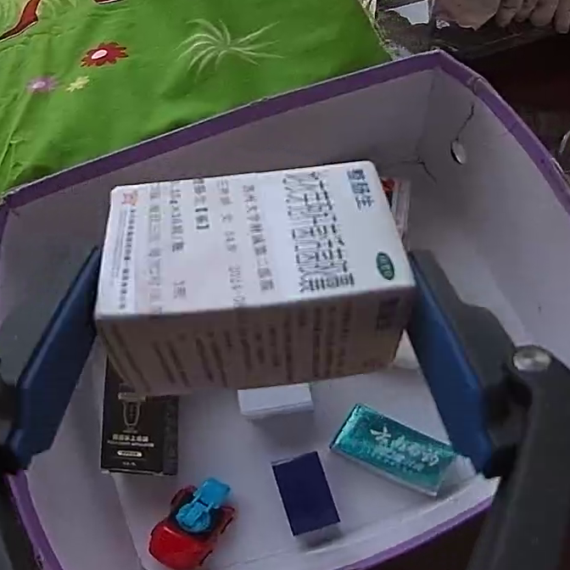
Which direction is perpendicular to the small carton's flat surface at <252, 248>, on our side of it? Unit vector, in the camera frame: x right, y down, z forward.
[0.00, -0.58, -0.82]

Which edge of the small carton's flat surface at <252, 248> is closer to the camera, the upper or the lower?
the lower edge

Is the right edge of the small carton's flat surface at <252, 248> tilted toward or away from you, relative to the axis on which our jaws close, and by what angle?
toward me by 3°

